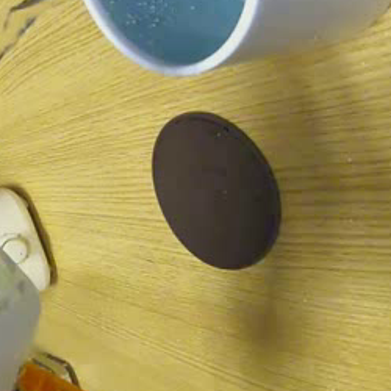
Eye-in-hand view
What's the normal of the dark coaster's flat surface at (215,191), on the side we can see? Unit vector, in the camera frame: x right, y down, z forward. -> (-0.69, 0.29, -0.67)
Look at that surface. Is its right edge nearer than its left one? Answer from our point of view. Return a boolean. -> true
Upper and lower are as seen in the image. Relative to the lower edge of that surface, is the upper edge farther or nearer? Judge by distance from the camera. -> nearer
